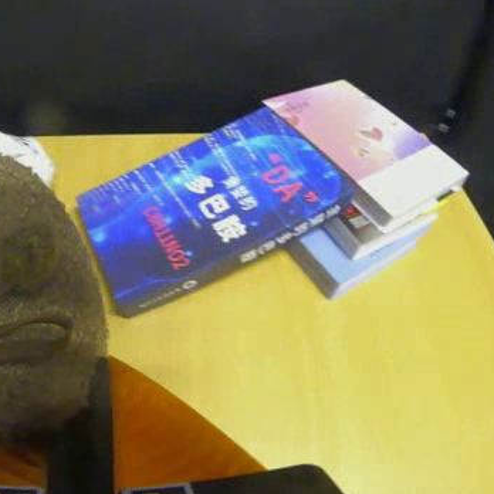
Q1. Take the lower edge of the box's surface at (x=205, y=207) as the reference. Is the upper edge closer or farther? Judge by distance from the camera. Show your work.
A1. Normal (right, down, forward): [-0.08, -0.50, -0.86]
Result: farther

